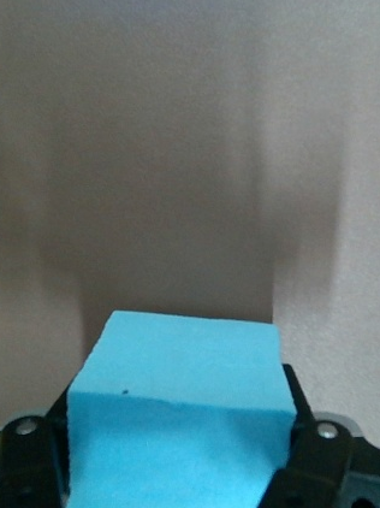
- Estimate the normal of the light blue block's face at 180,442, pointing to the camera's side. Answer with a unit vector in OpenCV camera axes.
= (-0.08, 0.19, -0.98)
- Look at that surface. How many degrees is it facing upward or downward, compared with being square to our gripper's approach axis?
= Down by 2°.
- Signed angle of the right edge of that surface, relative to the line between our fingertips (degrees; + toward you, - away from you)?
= 1
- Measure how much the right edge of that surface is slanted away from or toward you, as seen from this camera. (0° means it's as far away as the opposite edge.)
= Toward by 6°.
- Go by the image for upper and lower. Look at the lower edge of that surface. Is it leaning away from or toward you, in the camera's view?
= Away.
